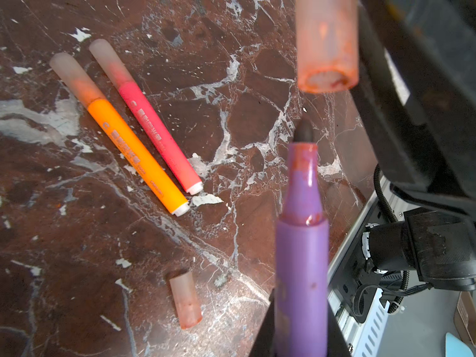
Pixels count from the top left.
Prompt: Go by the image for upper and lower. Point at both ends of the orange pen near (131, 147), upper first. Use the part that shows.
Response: (54, 54) and (184, 213)

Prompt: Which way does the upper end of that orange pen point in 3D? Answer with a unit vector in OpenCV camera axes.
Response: [-0.60, -0.80, 0.02]

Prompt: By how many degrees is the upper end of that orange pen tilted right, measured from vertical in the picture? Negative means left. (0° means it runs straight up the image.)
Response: -39

